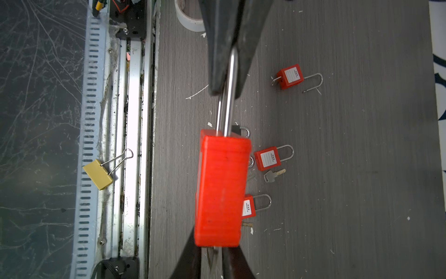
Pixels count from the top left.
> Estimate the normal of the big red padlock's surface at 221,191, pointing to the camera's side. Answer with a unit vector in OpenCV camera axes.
(0.16, 0.13, -0.98)
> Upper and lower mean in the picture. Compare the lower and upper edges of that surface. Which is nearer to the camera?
The upper edge.
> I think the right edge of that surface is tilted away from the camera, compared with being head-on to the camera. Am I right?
Yes.
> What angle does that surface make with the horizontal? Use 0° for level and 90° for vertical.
12°.
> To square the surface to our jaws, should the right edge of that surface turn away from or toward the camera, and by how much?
Turn it 5° toward the camera.
